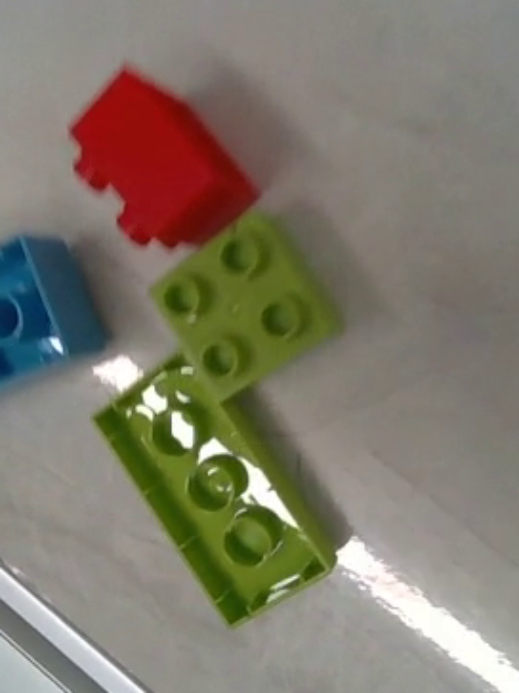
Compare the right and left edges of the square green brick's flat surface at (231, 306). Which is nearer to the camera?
The right edge
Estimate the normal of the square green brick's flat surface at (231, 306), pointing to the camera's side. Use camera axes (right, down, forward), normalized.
[-0.28, 0.06, -0.96]
